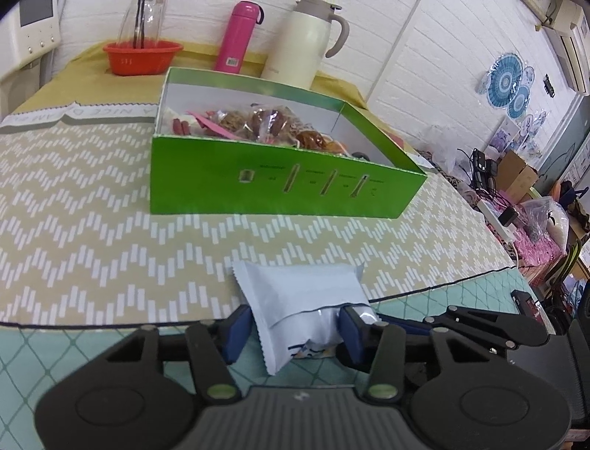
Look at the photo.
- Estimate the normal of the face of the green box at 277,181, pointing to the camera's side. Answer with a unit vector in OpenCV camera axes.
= (0.32, 0.72, -0.61)
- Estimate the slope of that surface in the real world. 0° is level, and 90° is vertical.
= 89 degrees.
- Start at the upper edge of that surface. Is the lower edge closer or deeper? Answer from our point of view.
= Deeper.
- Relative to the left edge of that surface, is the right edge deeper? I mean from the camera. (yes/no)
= Yes.
